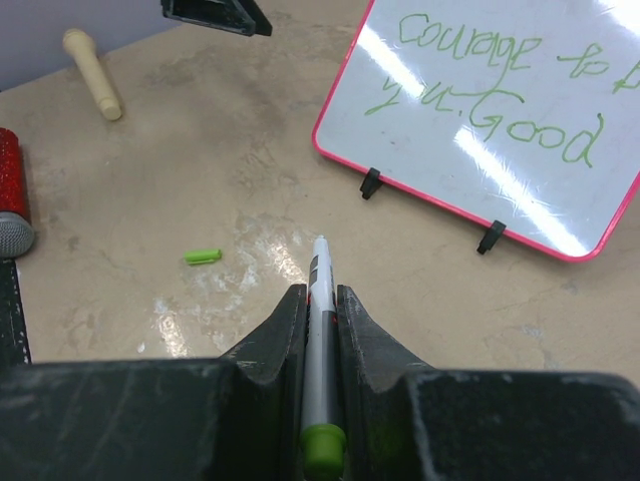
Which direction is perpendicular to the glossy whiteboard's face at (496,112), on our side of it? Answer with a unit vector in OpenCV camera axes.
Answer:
[-0.42, -0.05, -0.91]
